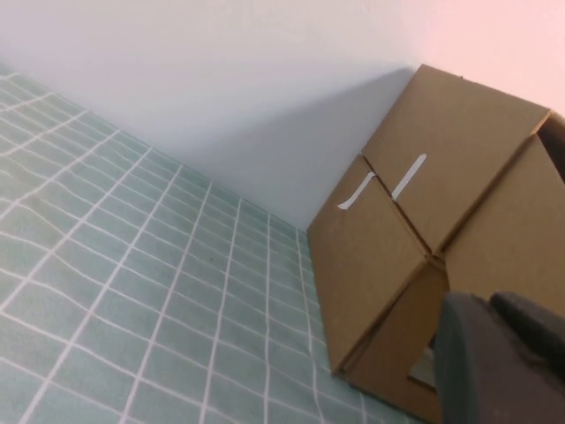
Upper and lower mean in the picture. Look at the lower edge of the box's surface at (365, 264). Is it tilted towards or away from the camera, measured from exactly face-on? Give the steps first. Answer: Normal (right, down, forward): (-0.80, -0.55, -0.23)
Result: towards
